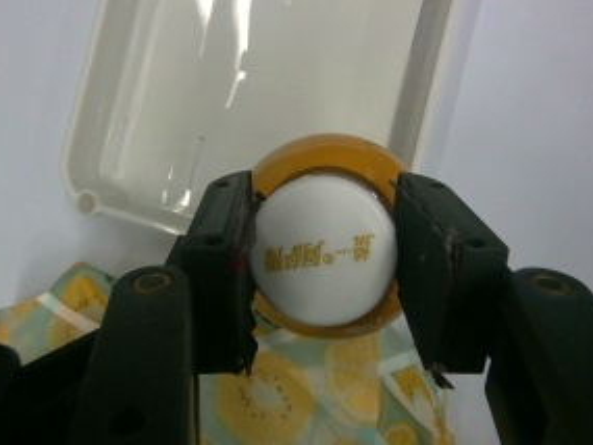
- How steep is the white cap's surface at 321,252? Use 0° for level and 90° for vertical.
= 4 degrees
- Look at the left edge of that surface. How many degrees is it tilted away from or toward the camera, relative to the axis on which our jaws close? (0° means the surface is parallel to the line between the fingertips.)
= away by 4 degrees
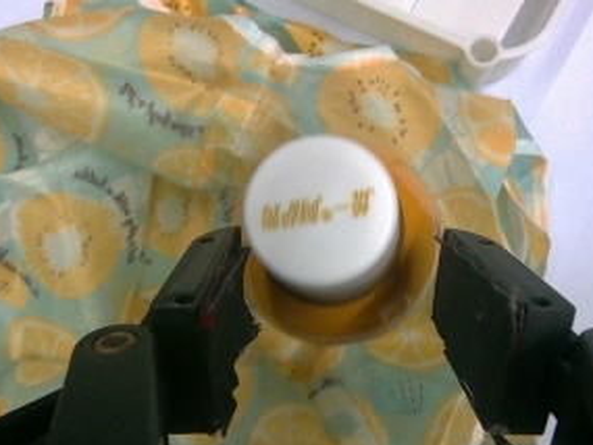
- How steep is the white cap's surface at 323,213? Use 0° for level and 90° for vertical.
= 6 degrees
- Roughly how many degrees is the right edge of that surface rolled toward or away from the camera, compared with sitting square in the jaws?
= toward by 10 degrees
